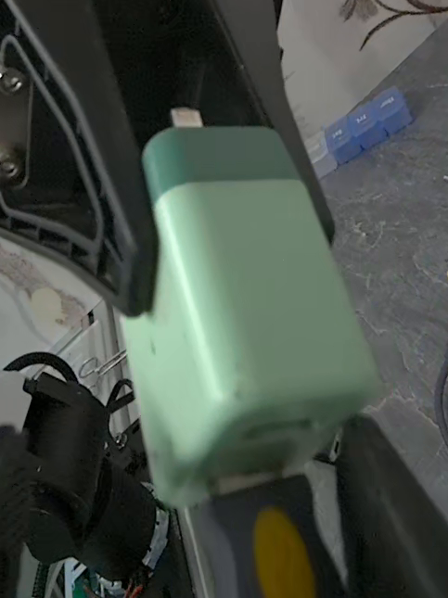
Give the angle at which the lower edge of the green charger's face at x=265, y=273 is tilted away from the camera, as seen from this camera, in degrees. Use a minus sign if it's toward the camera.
-31
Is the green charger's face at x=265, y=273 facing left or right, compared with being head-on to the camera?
Right
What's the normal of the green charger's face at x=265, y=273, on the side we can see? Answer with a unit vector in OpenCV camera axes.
(0.25, -0.45, -0.86)
